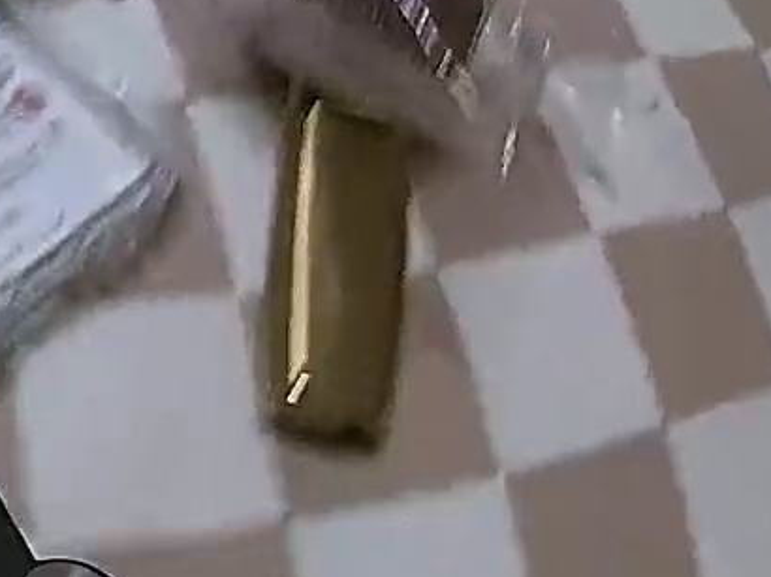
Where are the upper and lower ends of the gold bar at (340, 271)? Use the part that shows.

(354, 94) and (314, 447)

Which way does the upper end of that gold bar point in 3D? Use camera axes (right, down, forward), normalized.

(0.06, -0.83, 0.55)

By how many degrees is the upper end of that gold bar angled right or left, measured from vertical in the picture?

6° right

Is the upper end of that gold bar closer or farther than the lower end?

farther

